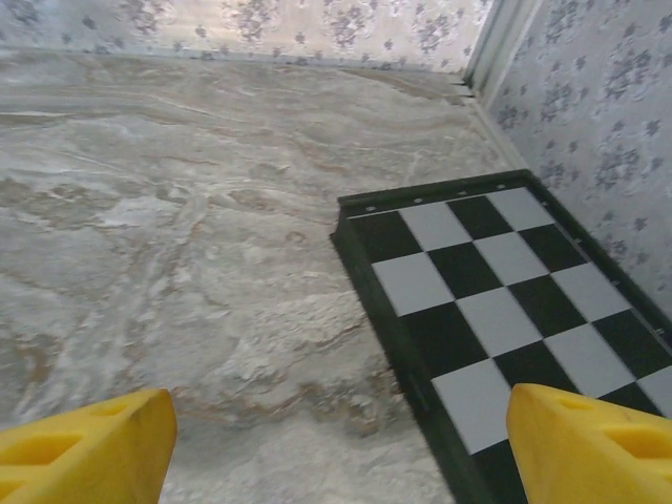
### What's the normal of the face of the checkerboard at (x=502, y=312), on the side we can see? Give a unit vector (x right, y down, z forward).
x=0.15, y=-0.62, z=-0.77

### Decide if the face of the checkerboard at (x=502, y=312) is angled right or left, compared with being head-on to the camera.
right

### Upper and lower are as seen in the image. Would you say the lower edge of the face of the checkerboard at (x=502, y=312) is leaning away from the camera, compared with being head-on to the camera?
no

